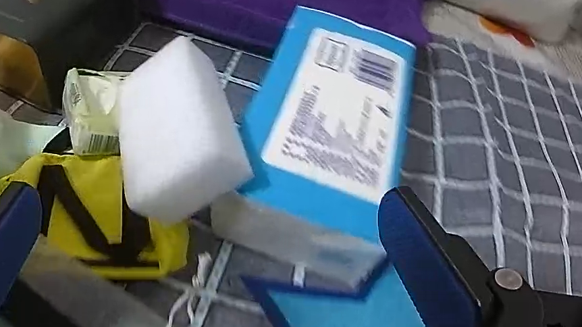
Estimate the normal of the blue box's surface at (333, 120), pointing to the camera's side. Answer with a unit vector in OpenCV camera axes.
x=0.20, y=-0.54, z=-0.82
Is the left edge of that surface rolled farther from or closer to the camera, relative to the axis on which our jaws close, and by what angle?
Closer to the camera by 3°
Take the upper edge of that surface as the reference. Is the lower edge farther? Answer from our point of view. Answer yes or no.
No
